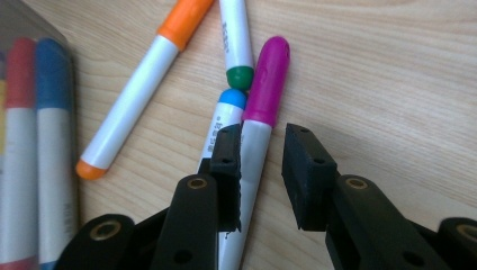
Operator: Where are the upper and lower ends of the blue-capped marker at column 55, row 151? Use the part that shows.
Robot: column 50, row 39 and column 61, row 266
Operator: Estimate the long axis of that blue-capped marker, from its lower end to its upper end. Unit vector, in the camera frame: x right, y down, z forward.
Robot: [-0.18, -0.97, 0.18]
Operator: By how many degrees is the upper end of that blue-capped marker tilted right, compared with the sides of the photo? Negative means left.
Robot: -3
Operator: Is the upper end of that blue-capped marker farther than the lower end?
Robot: Yes
